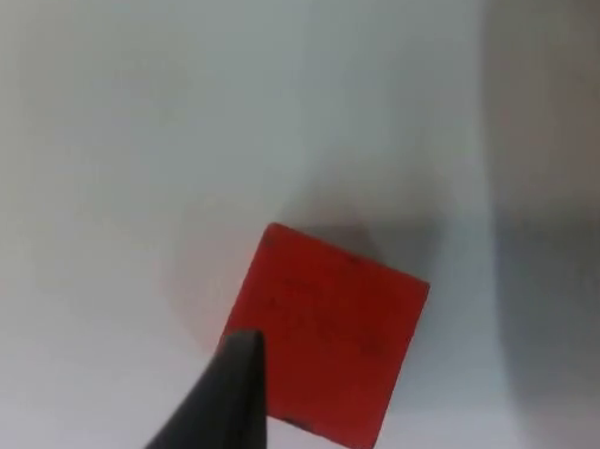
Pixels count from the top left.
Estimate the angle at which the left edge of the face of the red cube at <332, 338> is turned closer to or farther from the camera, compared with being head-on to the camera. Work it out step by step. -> Normal (right, down, forward): x=0.03, y=-0.09, z=-1.00
Result: 4° closer.
